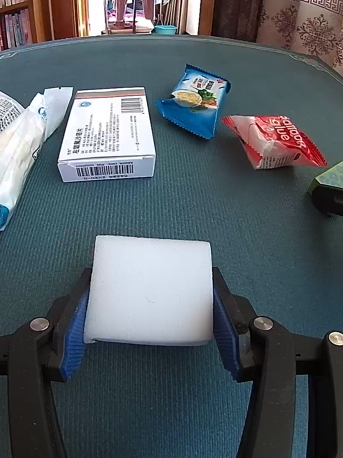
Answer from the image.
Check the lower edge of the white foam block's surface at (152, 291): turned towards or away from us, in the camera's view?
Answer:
Towards.
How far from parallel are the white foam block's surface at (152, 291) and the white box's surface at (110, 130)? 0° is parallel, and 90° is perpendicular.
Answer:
4°.
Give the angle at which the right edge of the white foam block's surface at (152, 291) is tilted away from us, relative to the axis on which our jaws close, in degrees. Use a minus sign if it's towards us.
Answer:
2
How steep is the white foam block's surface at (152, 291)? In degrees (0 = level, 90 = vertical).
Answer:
4°.
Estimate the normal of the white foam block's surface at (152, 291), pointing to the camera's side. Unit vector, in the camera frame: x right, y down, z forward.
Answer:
(0.11, -0.50, -0.86)
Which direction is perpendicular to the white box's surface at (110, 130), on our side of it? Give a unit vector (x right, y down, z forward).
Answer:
(0.10, -0.56, -0.82)
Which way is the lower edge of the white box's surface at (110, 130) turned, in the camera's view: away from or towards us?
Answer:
Towards.
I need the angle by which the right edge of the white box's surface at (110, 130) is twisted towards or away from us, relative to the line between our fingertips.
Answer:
2° away.
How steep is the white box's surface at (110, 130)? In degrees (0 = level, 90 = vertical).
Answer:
1°.
